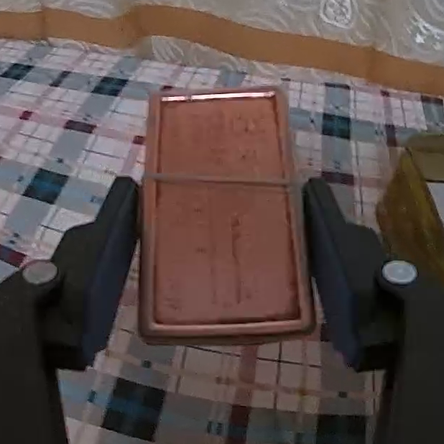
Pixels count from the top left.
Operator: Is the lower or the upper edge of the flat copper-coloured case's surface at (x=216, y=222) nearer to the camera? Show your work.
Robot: Normal (right, down, forward): [-0.06, -0.40, -0.92]
Result: The lower edge
